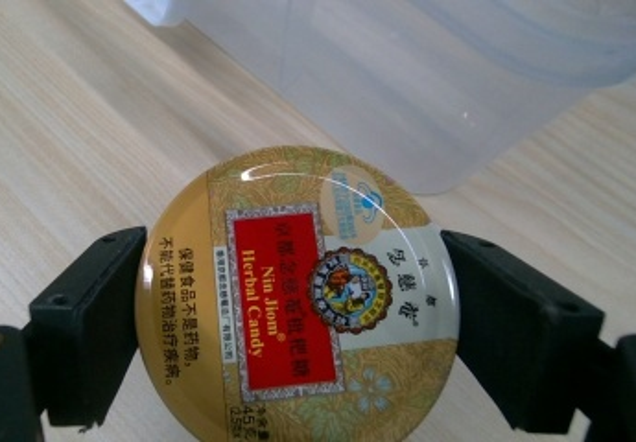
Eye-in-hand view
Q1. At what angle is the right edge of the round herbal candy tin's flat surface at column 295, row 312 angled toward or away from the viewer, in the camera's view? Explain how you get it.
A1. Normal (right, down, forward): (0.16, -0.19, -0.97)
Result: away by 6 degrees

